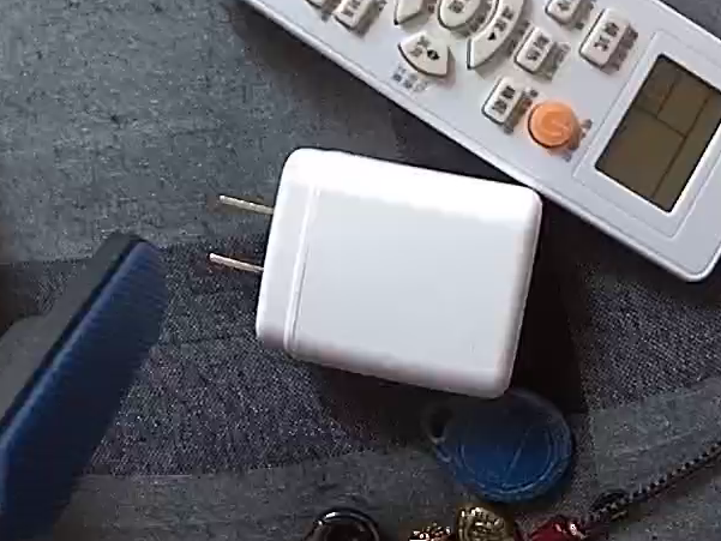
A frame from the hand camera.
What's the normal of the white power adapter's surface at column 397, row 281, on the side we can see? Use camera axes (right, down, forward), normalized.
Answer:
[-0.20, 0.11, -0.97]
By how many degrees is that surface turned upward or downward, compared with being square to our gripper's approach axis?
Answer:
27° up
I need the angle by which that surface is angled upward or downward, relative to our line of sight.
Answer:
7° down
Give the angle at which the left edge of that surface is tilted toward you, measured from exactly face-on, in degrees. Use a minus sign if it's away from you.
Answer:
-9
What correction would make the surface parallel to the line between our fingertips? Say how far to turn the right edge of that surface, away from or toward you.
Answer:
turn it 4° away from me
